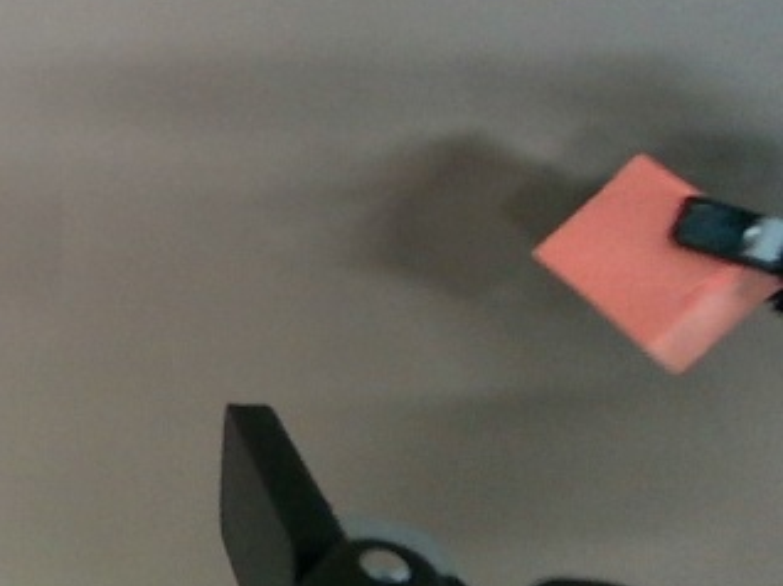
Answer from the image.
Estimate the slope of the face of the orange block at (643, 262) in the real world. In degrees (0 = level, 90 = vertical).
52°

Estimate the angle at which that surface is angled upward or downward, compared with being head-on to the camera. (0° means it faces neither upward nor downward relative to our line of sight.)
8° up

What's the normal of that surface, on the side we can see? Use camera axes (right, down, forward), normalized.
(-0.32, -0.10, -0.94)

